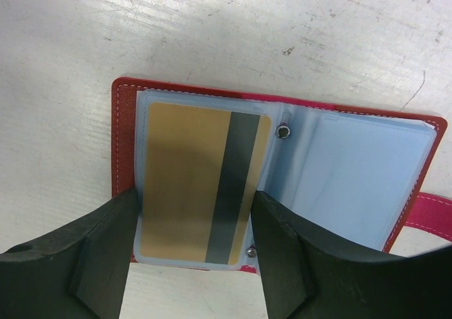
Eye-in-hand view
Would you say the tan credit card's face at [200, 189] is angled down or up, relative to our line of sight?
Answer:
Down.
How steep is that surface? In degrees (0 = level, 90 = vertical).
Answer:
1 degree.
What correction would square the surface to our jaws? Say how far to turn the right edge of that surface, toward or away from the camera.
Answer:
Turn it toward the camera by 2 degrees.
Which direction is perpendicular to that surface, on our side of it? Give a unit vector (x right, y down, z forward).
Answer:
[0.12, 0.38, -0.92]
